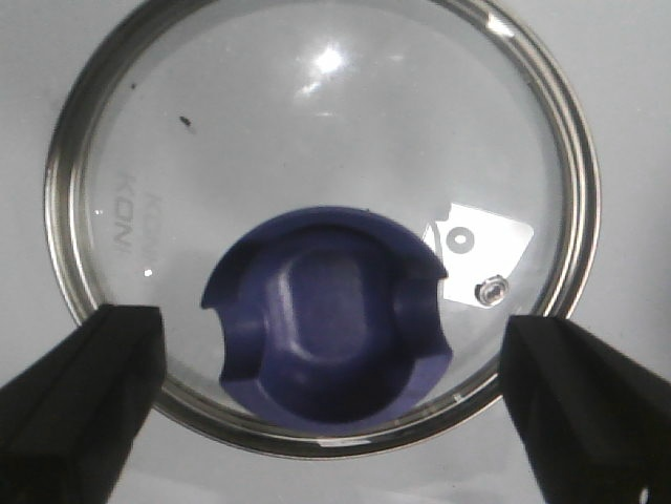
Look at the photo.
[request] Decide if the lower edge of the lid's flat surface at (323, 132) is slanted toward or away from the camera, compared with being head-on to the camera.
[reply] away
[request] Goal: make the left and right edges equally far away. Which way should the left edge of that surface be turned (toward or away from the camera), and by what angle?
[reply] turn it 1° away from the camera
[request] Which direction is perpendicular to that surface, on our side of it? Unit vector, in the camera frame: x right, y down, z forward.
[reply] [0.04, 0.42, -0.91]
